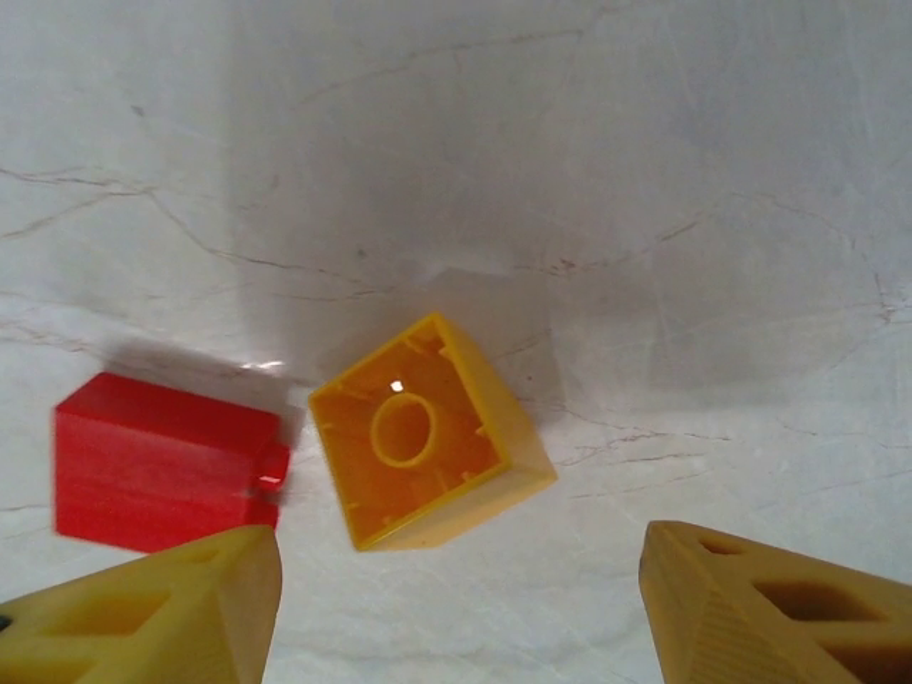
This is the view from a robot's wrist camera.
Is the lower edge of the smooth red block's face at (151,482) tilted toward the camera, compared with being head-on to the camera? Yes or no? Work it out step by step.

Normal (right, down, forward): (0.01, 0.39, -0.92)
Result: No

